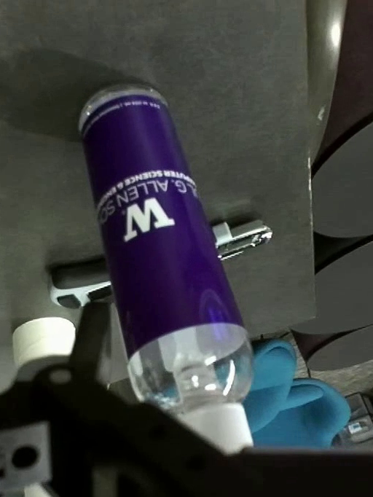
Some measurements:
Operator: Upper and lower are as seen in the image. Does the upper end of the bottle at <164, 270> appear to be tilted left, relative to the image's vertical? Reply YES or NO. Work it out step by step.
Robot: Ends: upper <113, 86>; lower <216, 456>
Result: YES
